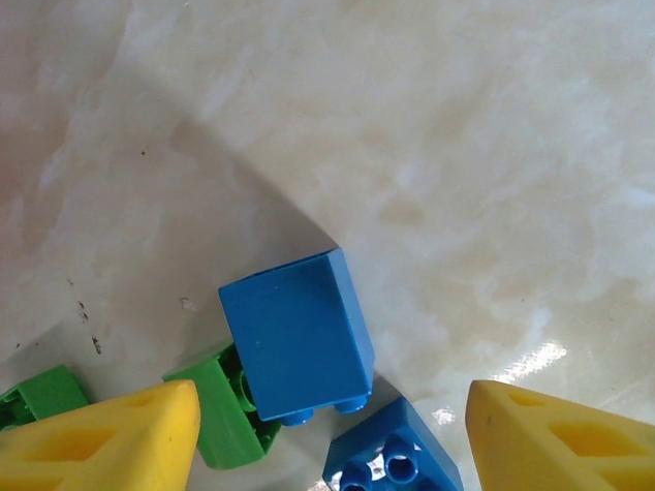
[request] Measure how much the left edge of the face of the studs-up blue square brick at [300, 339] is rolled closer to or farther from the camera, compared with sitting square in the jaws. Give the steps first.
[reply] Normal (right, down, forward): (-0.13, 0.04, -0.99)
Line between the fingertips: (1.00, 0.00, -0.01)
Result: 7° farther
